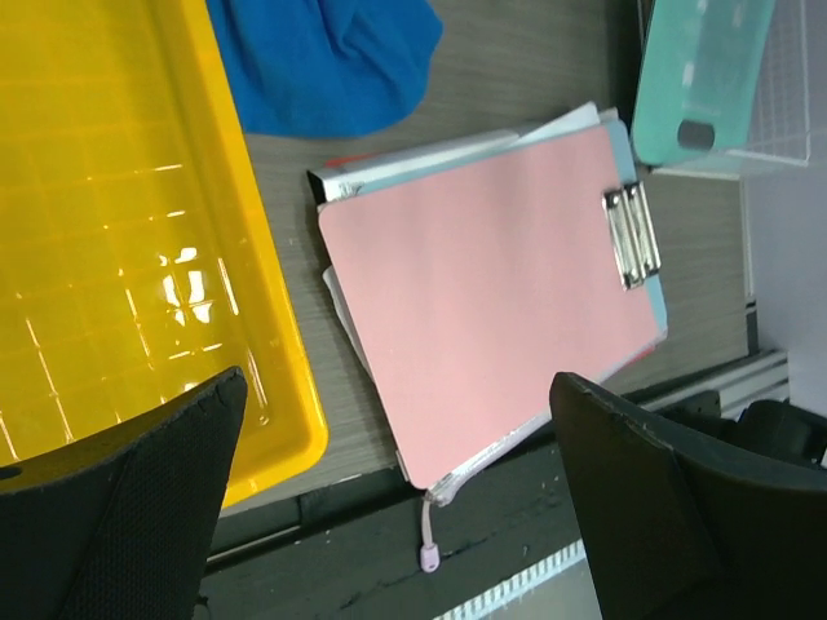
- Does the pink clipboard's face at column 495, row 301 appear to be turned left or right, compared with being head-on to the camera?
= right
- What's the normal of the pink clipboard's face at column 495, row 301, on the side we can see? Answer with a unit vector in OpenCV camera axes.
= x=0.50, y=0.00, z=-0.86
